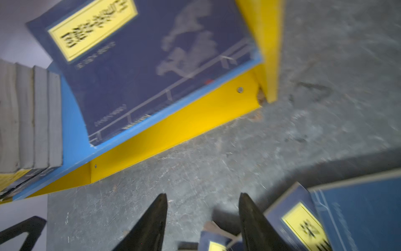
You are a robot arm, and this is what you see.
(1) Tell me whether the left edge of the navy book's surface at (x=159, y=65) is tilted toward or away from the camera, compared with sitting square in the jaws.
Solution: Away from the camera
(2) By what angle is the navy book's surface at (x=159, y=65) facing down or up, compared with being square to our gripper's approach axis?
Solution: 27 degrees up
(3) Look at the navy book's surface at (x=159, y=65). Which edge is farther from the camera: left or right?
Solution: The left edge
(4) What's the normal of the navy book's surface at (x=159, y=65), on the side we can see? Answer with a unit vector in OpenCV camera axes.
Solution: (-0.39, 0.03, -0.92)
